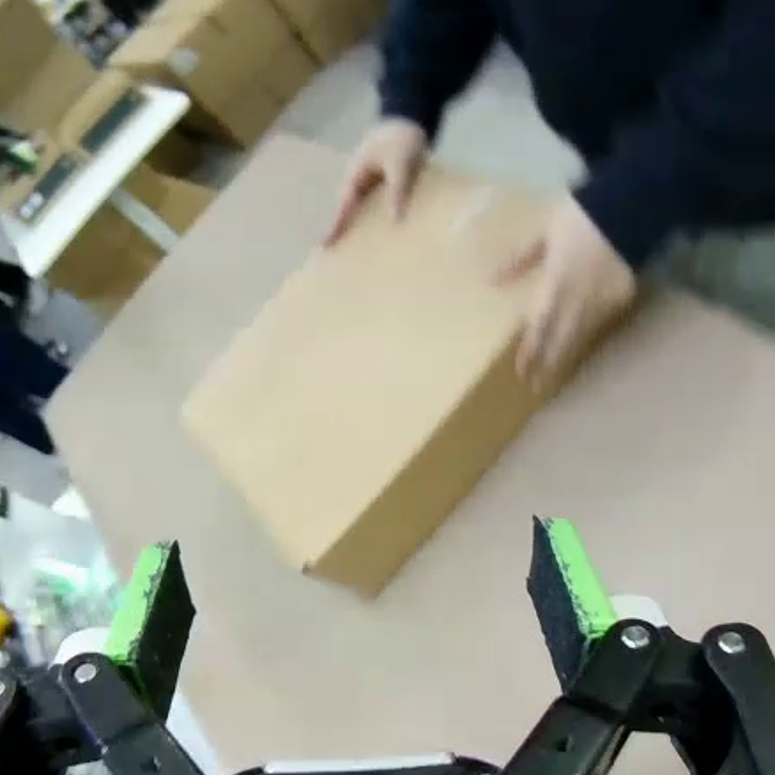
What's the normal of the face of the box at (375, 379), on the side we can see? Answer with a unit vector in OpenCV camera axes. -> x=-0.44, y=-0.47, z=-0.76
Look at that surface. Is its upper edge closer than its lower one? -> No.
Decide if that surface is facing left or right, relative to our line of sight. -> Left.
